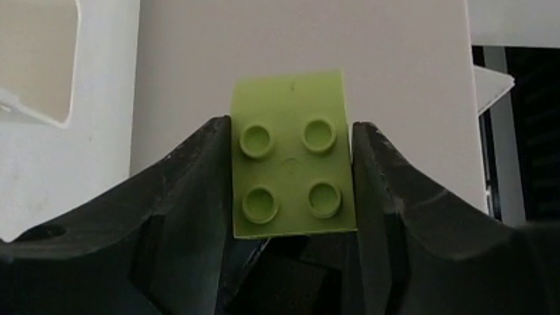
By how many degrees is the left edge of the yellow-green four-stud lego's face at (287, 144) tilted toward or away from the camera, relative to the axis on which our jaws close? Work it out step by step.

Normal (right, down, forward): x=-0.13, y=-0.19, z=-0.97
Line between the fingertips: x=1.00, y=0.00, z=-0.08
Result: 3° away

